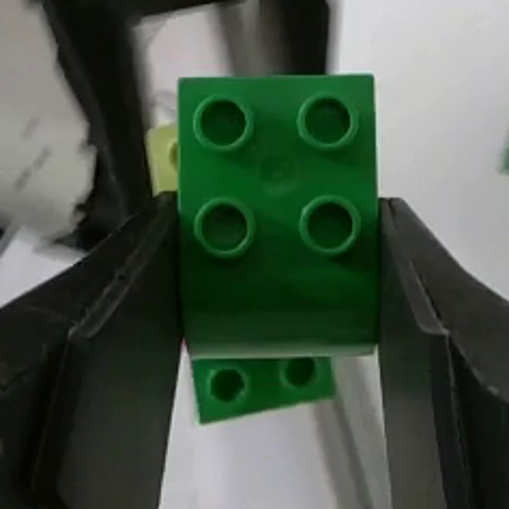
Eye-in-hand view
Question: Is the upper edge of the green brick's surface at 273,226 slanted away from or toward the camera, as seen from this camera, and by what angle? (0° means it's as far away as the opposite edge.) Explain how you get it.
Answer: Normal (right, down, forward): [-0.10, 0.14, -0.99]
Result: toward by 6 degrees

